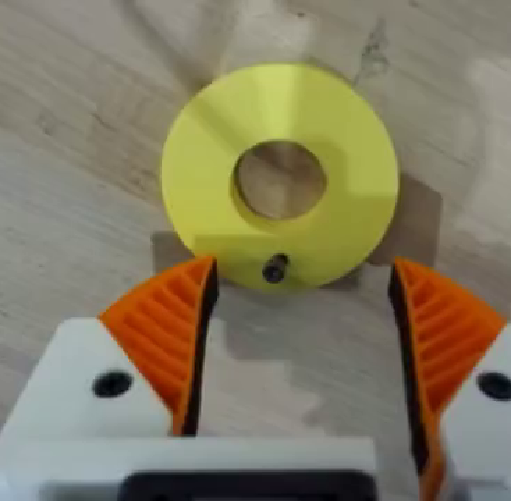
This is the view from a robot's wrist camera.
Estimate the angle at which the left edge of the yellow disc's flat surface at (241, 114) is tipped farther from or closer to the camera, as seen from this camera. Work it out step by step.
Normal (right, down, forward): (-0.08, 0.43, -0.90)
Result: 6 deg farther from the camera

